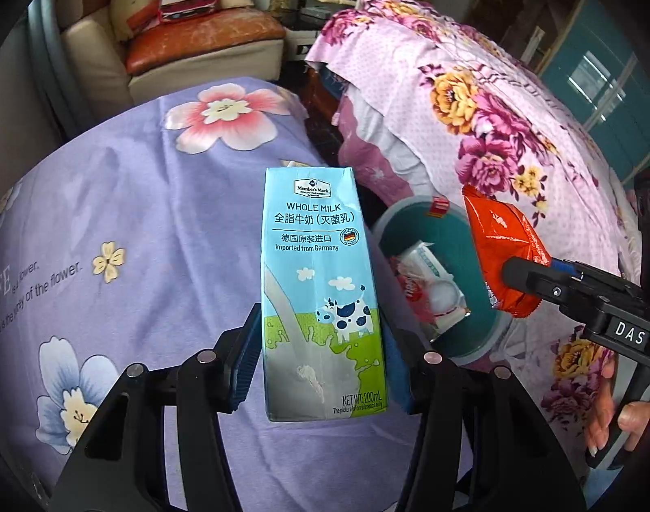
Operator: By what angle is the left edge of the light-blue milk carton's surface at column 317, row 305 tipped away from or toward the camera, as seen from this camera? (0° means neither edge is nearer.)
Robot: 4° toward the camera
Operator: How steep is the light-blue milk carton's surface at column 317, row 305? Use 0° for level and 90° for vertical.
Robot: 4°
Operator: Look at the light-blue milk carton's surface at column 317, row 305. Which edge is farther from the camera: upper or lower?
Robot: the upper edge
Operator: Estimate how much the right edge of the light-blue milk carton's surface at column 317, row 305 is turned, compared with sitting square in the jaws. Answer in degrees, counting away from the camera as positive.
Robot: 3
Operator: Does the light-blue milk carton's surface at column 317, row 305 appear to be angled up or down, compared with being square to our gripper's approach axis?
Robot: up
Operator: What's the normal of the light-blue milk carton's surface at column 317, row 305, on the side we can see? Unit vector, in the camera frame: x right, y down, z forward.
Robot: x=0.10, y=-0.39, z=-0.92
